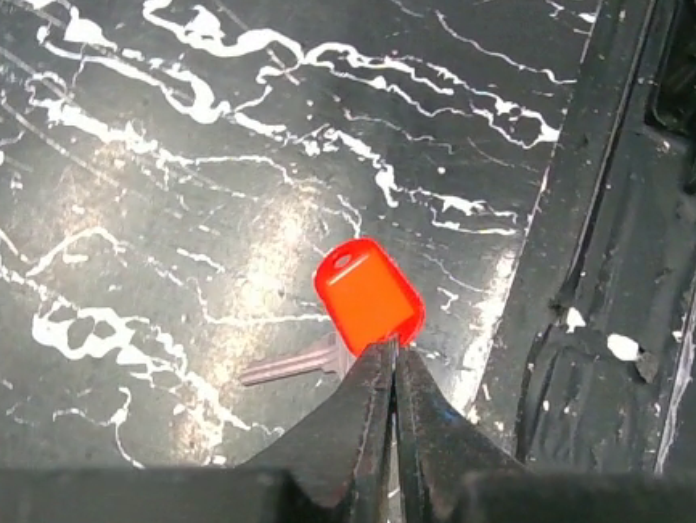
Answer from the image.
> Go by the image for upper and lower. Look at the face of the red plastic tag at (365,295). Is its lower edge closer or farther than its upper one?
Closer
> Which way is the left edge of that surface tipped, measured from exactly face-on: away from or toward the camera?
Away from the camera
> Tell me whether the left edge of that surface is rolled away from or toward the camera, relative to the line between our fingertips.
Away from the camera
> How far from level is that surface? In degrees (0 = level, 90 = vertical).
41°
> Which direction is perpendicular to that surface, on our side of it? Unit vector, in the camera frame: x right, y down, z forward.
[-0.45, -0.66, -0.61]
